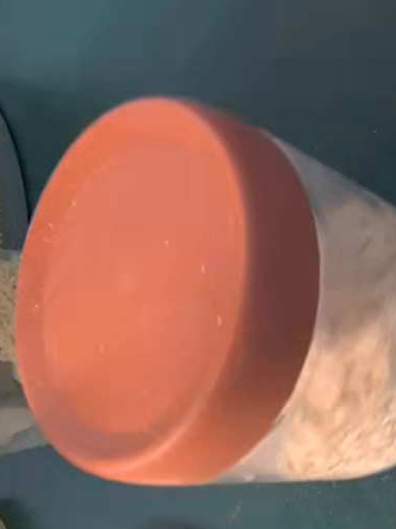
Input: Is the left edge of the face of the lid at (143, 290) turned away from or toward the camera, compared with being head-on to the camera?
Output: Away
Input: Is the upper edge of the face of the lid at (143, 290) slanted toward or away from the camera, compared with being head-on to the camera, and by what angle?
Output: Away by 4 deg
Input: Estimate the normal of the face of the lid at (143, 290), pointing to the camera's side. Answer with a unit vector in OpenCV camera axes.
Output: (-0.68, -0.07, -0.73)
